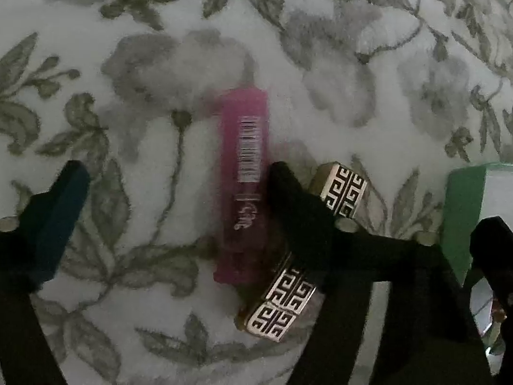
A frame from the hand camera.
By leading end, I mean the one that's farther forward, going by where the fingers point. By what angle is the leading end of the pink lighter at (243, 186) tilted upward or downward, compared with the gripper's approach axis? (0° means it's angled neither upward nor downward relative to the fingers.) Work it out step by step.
Ends: upper (241, 87); lower (240, 284)
Axis, lower to upper (right, down, forward): (-0.01, -1.00, -0.01)
Fingers: (-0.26, -0.57, 0.78)
Result: 55 deg up

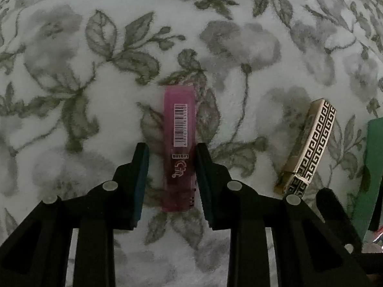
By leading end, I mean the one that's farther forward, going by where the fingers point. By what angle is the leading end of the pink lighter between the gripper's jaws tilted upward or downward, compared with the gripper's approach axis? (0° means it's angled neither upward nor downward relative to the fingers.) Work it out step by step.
Ends: upper (177, 85); lower (179, 212)
Axis, lower to upper (right, down, forward): (-0.02, -1.00, -0.05)
Fingers: (-0.11, -0.47, 0.87)
Result: 64 deg up

